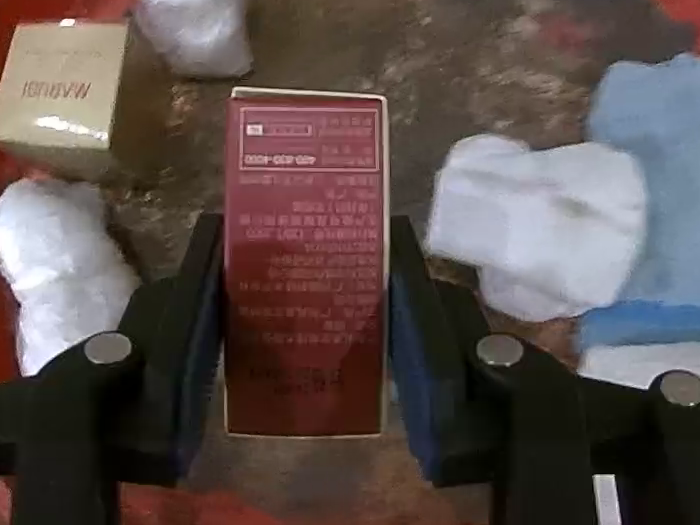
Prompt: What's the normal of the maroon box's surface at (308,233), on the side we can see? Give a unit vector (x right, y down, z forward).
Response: (0.01, 0.00, -1.00)

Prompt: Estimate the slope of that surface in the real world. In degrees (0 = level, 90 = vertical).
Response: 8°

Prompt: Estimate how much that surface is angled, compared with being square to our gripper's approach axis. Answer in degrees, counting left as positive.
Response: 6

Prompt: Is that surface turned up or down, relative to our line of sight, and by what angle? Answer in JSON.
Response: {"direction": "up", "degrees": 3}

